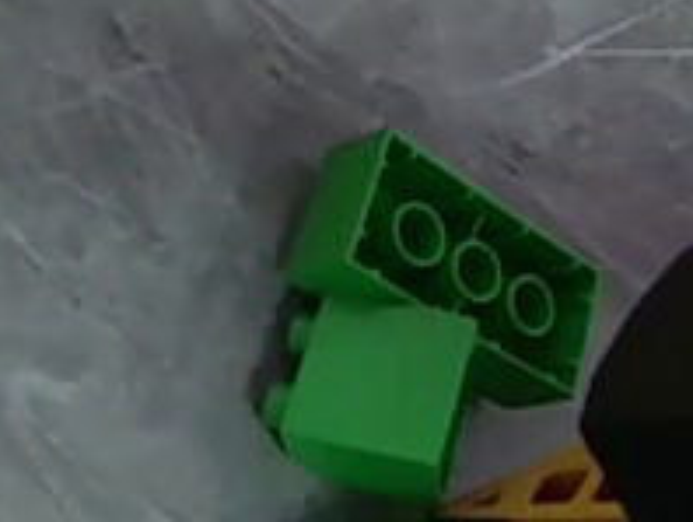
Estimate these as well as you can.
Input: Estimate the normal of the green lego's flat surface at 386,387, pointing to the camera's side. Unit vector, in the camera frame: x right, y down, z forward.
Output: (0.10, -0.36, -0.93)
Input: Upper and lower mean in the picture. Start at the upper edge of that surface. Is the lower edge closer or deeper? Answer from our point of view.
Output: Closer
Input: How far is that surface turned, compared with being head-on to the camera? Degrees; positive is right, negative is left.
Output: 7
